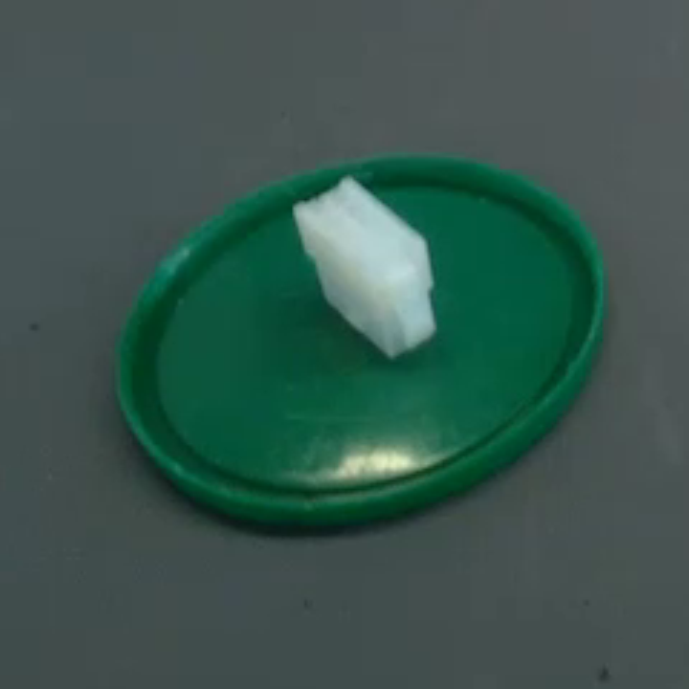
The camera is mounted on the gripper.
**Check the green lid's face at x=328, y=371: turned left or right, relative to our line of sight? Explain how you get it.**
Normal (right, down, forward): (-0.20, -0.66, -0.72)
Result: left

